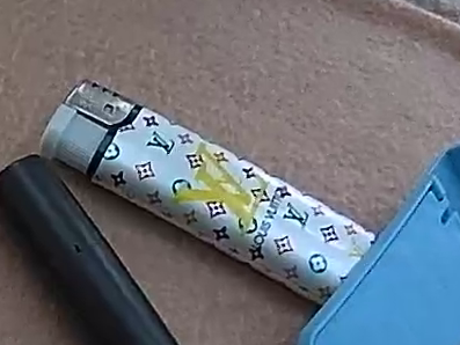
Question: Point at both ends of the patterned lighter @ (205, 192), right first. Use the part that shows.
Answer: (353, 278) and (54, 111)

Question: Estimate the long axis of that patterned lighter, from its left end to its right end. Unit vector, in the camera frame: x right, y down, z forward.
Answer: x=0.88, y=0.47, z=0.02

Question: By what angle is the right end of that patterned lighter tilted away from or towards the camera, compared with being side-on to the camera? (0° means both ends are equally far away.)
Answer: 0 deg

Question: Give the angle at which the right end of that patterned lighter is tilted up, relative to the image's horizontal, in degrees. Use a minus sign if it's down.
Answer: -29

